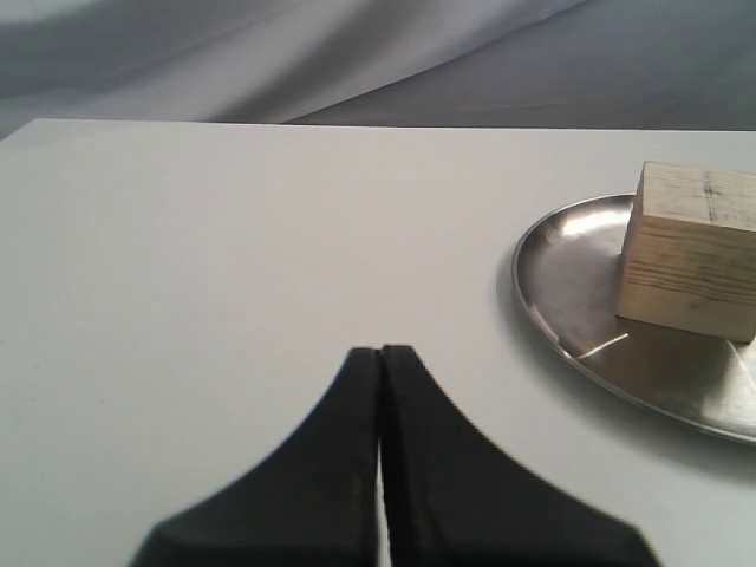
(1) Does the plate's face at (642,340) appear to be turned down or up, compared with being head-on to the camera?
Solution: up
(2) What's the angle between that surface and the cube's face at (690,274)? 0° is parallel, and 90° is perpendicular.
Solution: 88 deg
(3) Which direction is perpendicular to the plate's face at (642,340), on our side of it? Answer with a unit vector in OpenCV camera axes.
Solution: (-0.01, -0.79, -0.62)
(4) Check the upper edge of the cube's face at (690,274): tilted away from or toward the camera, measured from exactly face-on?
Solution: toward the camera
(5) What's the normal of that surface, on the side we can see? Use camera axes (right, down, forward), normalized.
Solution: (-0.37, 0.55, -0.75)
